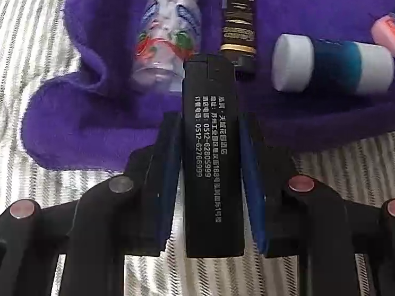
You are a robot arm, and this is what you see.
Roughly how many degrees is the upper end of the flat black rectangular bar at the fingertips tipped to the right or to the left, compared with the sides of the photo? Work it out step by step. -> Ends: upper (211, 53); lower (213, 258)
Result: 1° to the left
